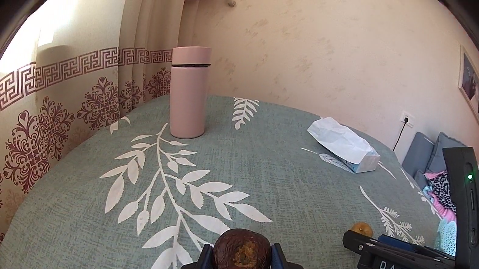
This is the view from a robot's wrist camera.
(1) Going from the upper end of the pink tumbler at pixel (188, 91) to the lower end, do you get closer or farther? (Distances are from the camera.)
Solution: Farther
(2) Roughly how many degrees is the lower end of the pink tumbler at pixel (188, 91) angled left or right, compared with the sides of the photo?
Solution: Left by 5°
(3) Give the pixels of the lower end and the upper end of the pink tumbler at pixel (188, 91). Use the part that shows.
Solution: (185, 138) and (193, 46)
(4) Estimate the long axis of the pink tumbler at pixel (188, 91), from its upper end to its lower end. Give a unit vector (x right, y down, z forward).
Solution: x=-0.17, y=0.90, z=0.41
